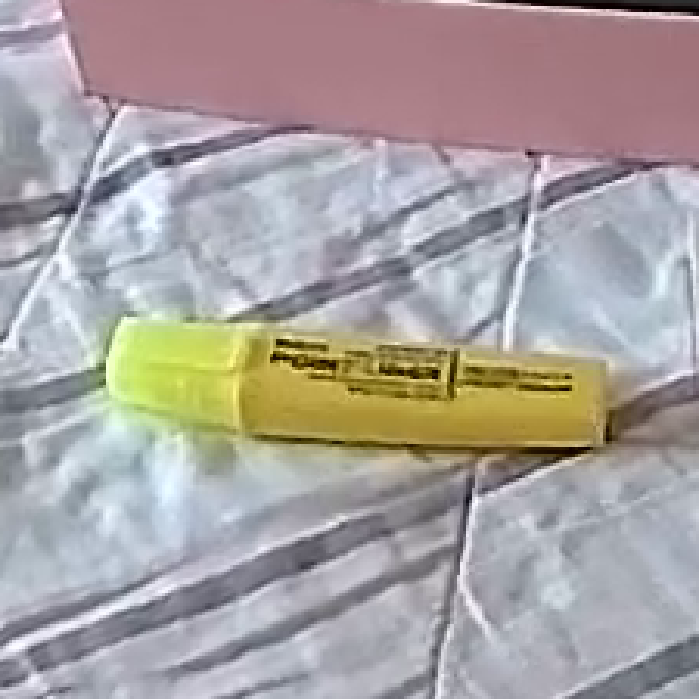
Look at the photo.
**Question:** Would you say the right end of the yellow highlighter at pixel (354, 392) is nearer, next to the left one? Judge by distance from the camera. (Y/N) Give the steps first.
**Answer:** Ends: right (607, 407); left (103, 364)
Axis, left to right (right, down, forward): [0.99, 0.06, -0.16]
Result: Y

